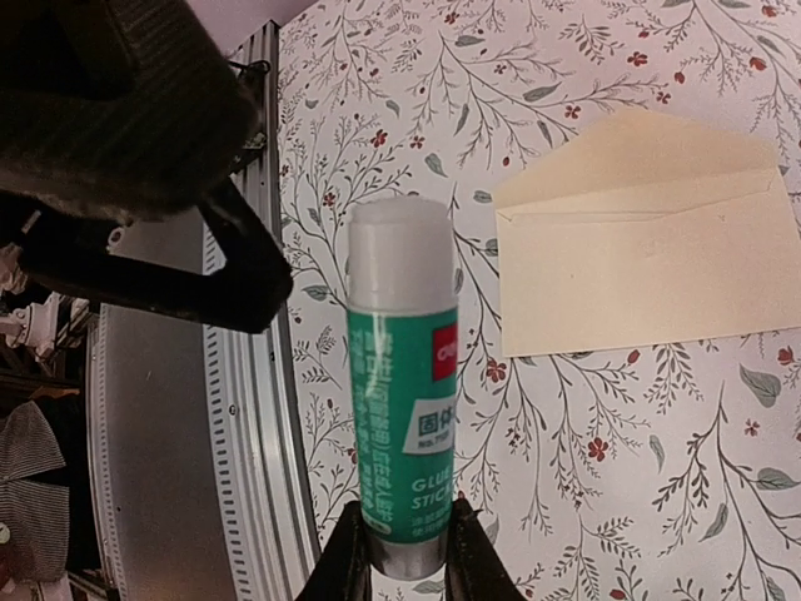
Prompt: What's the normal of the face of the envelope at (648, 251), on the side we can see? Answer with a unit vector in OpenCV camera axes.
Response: x=-0.50, y=-0.22, z=-0.84

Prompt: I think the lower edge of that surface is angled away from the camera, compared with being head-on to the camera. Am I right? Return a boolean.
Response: false

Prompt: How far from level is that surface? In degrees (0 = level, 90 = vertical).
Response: 0°

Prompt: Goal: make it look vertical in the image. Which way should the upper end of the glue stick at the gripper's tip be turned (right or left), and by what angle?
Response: turn it left by 1°

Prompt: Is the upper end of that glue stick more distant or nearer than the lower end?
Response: nearer

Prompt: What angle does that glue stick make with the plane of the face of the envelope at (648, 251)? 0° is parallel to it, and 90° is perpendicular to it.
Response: 23°

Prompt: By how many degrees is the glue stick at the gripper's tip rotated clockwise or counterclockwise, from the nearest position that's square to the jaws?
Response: clockwise by 2°

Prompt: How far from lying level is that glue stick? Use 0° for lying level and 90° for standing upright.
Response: 23°

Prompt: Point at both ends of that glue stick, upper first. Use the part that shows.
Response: (410, 197) and (403, 580)

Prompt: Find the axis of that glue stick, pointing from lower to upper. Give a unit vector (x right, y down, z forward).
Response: x=0.01, y=-0.98, z=-0.22

